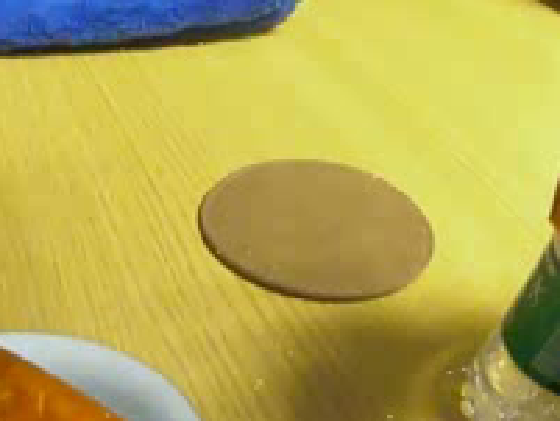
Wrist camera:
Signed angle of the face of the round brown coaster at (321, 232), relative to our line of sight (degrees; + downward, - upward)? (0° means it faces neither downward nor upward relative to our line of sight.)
-52
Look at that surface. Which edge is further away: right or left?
the right edge
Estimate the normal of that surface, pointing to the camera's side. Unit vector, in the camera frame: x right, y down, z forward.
[0.21, -0.78, -0.59]
